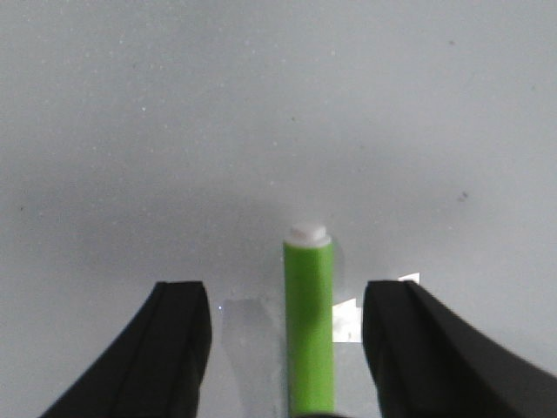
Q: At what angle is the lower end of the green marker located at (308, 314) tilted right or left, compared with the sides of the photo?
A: 3° right.
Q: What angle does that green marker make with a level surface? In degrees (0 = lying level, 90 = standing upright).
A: 0°.
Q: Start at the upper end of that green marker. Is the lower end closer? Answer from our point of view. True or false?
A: False.
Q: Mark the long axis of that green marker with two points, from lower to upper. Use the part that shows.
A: (313, 417) and (304, 223)
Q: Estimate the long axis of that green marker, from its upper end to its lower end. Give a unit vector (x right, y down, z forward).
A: [0.06, 0.98, 0.17]
